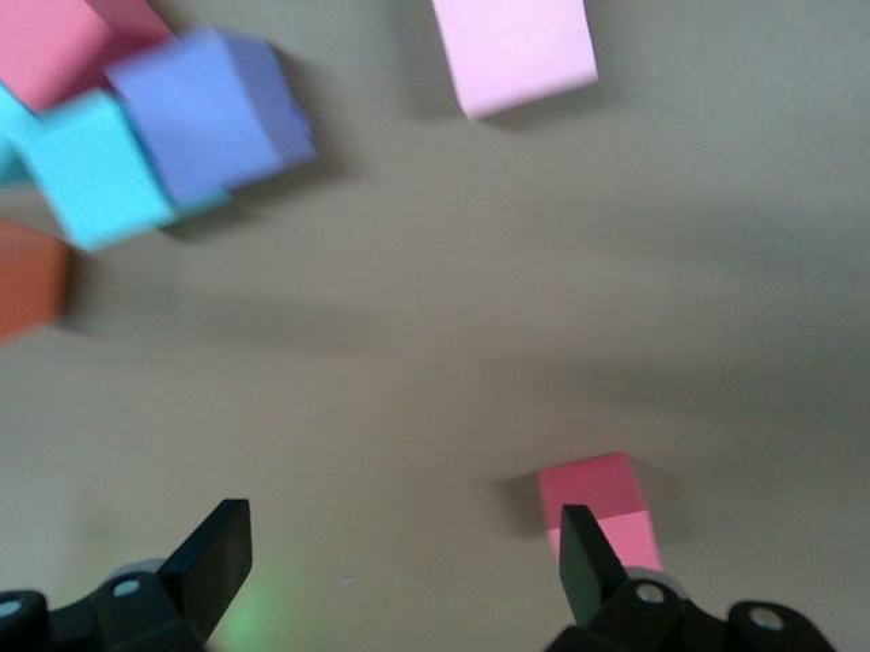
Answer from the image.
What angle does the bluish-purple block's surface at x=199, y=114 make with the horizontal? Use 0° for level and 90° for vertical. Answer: 1 deg.
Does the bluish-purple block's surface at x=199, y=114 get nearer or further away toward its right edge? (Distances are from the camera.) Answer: Nearer.
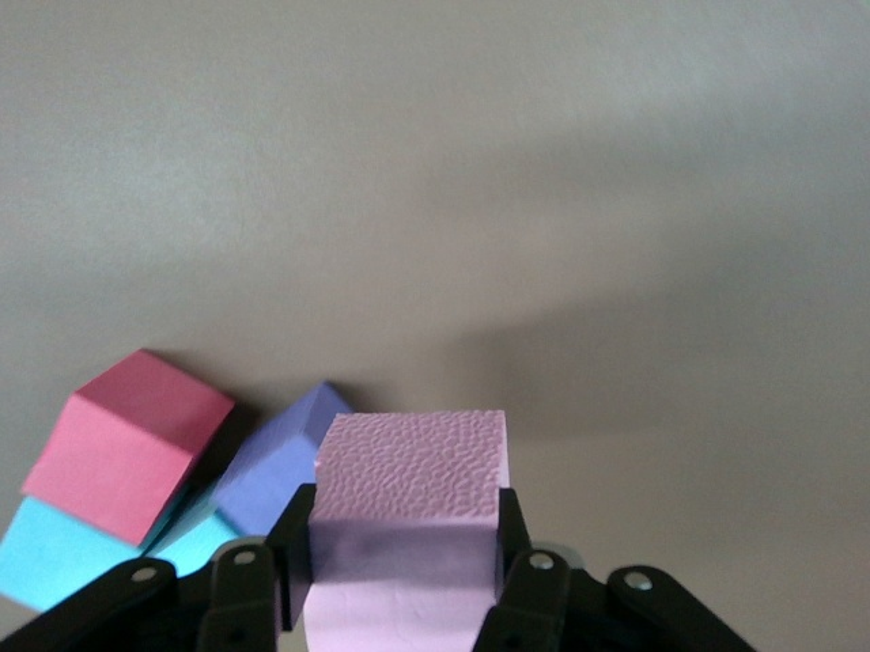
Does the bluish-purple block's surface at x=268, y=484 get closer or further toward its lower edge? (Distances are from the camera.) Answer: Further.
